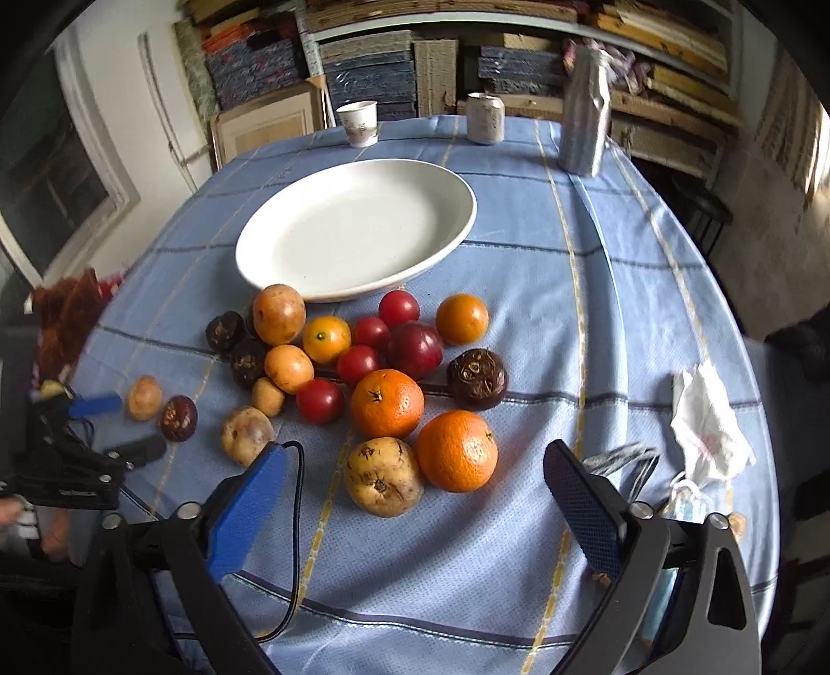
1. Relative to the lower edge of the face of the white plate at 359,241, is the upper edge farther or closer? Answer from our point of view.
Farther.
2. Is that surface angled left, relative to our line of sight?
Yes.
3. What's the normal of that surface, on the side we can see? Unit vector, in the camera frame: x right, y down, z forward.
(-0.08, -0.57, -0.81)
